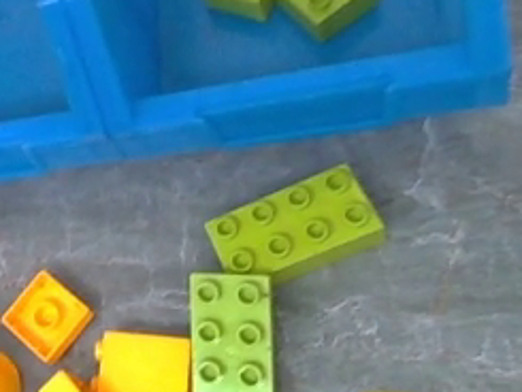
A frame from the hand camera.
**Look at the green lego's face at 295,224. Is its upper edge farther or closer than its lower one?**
farther

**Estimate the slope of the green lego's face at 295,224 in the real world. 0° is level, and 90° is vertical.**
2°

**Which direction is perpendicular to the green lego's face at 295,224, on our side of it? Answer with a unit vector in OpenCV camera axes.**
[-0.15, -0.32, -0.94]

